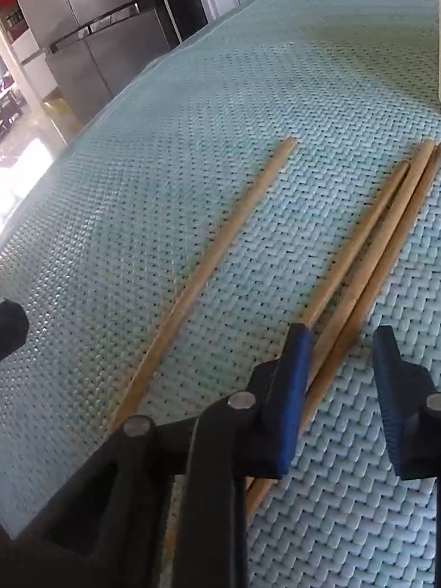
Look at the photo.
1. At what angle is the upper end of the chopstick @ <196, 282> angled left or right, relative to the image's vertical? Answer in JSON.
{"direction": "right", "degrees": 31}
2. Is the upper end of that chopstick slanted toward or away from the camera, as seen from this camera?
away
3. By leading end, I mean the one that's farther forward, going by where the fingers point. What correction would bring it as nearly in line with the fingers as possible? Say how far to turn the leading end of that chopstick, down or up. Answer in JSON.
{"turn": "down", "degrees": 41}
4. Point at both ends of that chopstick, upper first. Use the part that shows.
<295, 138> and <114, 433>
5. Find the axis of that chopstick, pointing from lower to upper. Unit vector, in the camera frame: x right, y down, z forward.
x=0.50, y=-0.83, z=0.26
